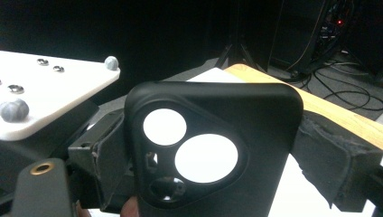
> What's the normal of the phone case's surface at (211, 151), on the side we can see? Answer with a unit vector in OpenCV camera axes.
[0.04, 0.34, -0.94]
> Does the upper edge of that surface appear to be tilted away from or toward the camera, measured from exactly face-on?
Toward.
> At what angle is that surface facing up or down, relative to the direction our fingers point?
Down by 2 deg.
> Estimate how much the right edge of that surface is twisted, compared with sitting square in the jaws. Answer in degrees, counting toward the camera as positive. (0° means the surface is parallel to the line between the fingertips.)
-2
